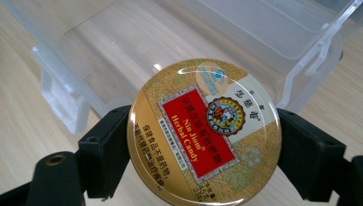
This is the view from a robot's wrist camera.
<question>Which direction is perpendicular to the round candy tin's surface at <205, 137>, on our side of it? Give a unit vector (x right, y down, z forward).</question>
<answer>x=-0.02, y=-0.28, z=-0.96</answer>
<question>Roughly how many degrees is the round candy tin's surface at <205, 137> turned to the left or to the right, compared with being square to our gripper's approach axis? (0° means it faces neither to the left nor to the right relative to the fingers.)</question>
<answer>2 deg left</answer>
